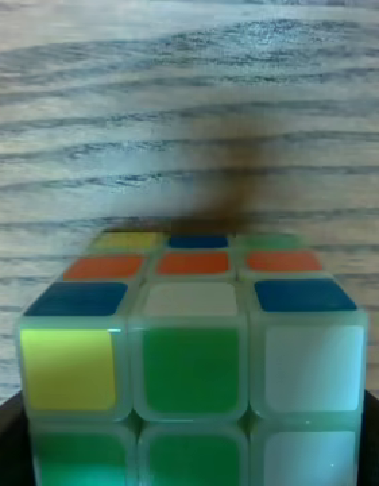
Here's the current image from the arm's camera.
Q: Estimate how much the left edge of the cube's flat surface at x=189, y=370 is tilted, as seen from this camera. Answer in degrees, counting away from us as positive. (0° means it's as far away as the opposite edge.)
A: 1
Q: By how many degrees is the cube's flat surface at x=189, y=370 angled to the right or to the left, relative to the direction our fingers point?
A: Left by 1°
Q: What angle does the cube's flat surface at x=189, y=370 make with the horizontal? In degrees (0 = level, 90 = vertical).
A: 2°
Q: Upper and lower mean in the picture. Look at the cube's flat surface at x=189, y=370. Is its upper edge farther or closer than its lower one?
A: Closer
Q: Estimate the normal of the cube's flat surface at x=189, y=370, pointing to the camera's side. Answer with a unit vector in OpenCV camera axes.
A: x=-0.02, y=0.21, z=-0.98
